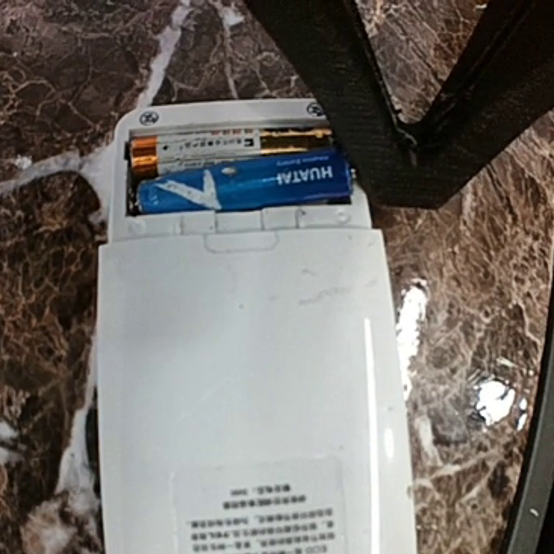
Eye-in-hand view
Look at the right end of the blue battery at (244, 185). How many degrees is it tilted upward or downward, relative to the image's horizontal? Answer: up by 7°
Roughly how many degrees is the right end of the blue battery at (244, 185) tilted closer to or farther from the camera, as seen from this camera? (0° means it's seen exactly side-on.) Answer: farther by 1°
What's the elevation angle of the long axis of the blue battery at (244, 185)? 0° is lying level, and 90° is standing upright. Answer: 6°
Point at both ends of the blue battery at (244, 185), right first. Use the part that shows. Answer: (351, 175) and (137, 200)
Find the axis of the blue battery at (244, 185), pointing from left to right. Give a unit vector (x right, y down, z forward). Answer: [0.99, -0.12, 0.06]
